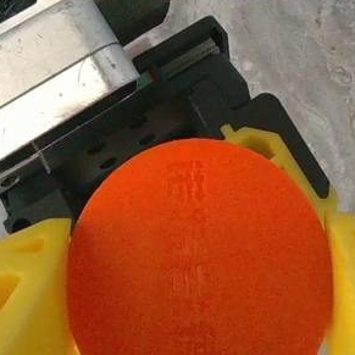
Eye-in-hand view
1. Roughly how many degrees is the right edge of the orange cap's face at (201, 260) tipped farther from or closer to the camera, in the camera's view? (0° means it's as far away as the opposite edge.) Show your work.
Normal (right, down, forward): x=-0.07, y=-0.18, z=-0.98
Result: 1° closer
